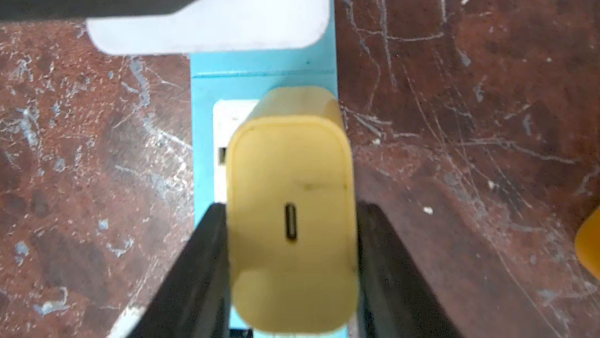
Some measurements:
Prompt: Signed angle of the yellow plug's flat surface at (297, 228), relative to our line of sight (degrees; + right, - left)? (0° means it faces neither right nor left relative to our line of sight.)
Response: -3

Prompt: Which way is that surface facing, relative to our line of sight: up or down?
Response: down

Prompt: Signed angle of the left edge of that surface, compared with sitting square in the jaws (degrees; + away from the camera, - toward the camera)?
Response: 3

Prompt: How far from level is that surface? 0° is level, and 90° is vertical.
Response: 7°

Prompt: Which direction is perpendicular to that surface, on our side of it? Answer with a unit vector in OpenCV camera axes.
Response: (-0.03, 0.22, -0.97)

